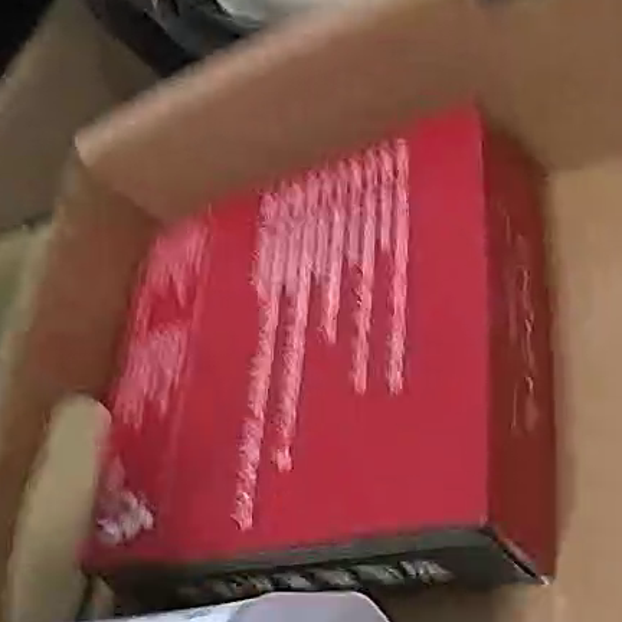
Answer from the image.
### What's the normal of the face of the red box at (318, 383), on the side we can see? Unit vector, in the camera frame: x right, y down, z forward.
[-0.54, -0.51, -0.67]

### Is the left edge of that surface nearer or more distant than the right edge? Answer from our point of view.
More distant

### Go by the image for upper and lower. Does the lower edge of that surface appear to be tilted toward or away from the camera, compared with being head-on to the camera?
Toward

